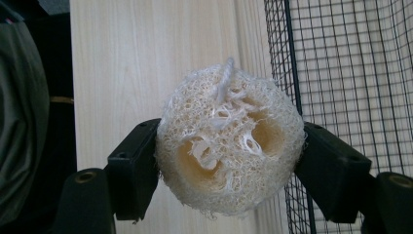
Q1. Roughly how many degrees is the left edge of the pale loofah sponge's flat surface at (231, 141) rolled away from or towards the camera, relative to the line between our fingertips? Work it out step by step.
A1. Normal (right, down, forward): (-0.01, 0.14, -0.99)
Line between the fingertips: (1.00, 0.01, 0.01)
Result: 1 degree away from the camera

